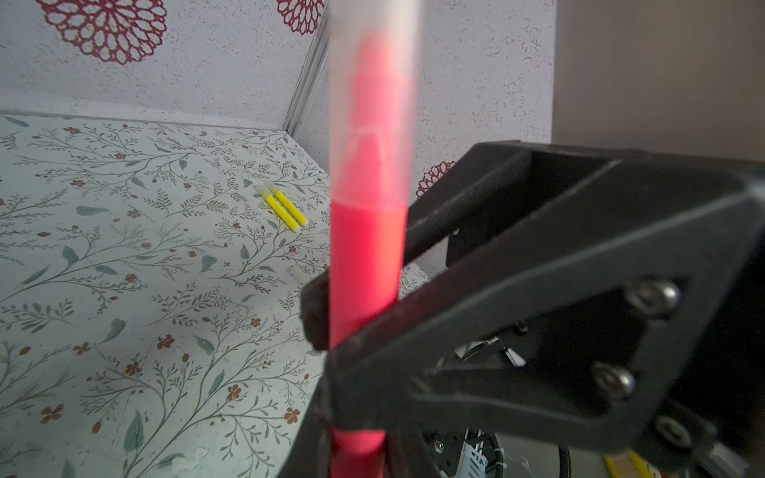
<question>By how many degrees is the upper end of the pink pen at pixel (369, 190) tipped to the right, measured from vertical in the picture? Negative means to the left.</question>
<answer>1</answer>
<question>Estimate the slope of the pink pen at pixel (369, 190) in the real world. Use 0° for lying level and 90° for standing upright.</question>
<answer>55 deg</answer>
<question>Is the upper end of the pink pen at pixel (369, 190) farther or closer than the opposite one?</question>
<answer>closer</answer>
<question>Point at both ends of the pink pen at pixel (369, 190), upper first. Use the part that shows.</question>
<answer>(371, 0) and (366, 347)</answer>
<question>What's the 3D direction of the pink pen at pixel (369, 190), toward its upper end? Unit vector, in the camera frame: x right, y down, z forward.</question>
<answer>(0.03, -0.95, -0.31)</answer>
